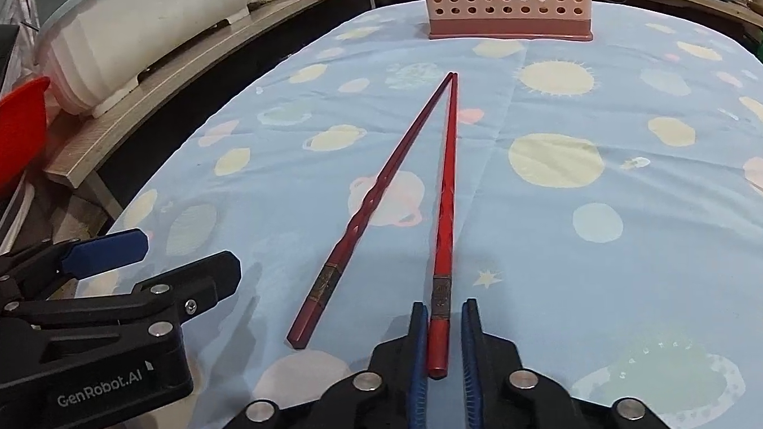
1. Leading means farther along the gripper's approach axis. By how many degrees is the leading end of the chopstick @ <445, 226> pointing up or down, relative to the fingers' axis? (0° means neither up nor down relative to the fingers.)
33° up
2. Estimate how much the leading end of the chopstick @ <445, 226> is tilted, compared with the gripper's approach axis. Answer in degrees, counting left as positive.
-3
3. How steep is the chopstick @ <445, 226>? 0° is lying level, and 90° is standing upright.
1°
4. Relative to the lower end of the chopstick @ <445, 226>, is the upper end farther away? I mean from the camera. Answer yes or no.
yes
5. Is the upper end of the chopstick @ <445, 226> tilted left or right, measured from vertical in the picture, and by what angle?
3° right
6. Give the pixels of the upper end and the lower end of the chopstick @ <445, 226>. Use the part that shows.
<455, 73> and <436, 379>
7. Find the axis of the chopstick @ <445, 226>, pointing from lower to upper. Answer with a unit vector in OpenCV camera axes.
x=0.17, y=-0.72, z=0.68
